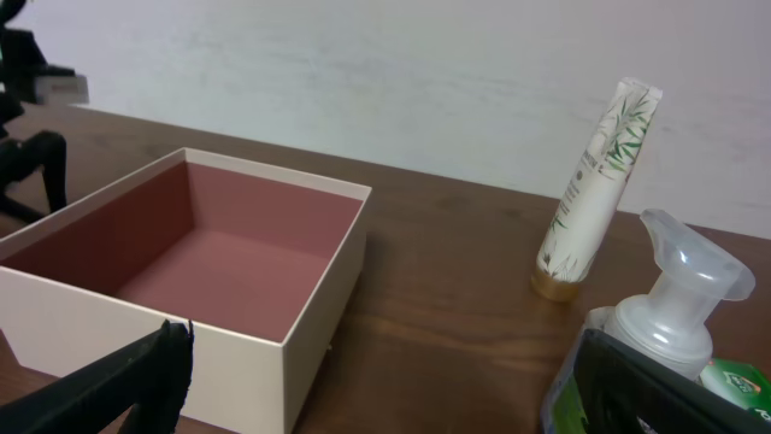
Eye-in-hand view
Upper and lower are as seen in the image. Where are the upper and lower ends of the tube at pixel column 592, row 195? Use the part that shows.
column 643, row 80 and column 547, row 298

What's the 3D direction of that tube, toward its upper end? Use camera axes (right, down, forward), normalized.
x=0.18, y=-0.88, z=-0.44

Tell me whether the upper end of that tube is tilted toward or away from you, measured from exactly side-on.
toward

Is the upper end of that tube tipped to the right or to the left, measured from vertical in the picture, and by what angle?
right by 24°

